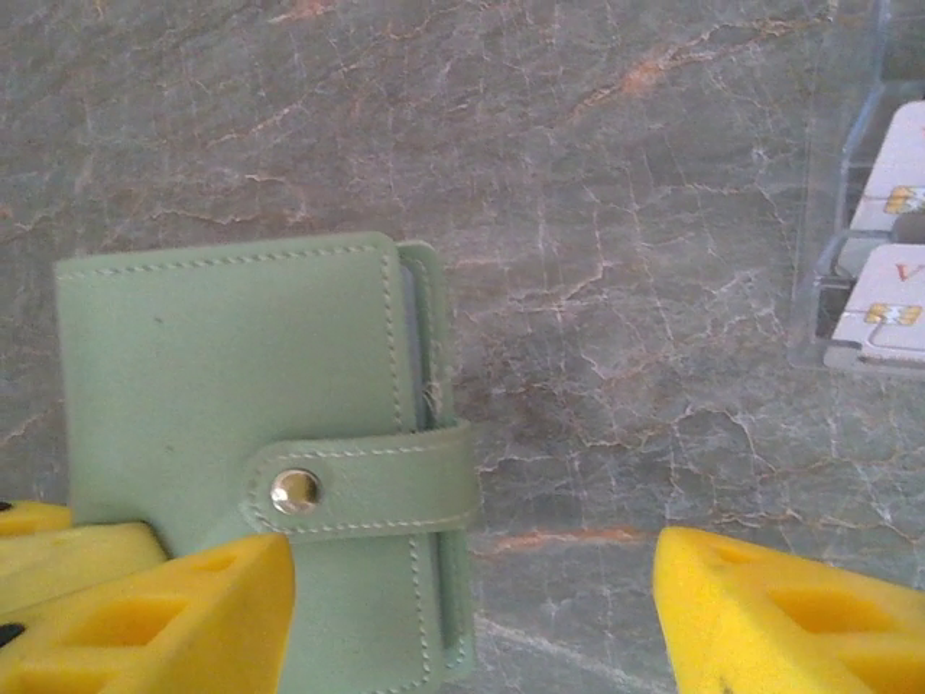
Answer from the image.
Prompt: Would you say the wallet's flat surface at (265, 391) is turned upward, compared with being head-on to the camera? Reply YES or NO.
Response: NO

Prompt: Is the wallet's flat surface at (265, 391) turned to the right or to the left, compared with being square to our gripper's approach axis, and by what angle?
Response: right by 2°

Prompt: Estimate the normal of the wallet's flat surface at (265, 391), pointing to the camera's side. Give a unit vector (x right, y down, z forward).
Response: (0.02, 0.13, -0.99)

